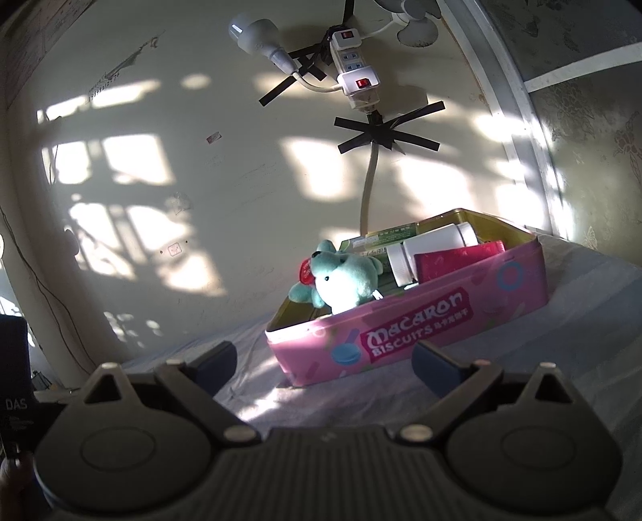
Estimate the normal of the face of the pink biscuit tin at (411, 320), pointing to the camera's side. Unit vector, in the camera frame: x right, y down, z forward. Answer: x=-0.16, y=0.27, z=-0.95
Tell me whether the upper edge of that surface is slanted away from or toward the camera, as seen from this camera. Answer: toward the camera
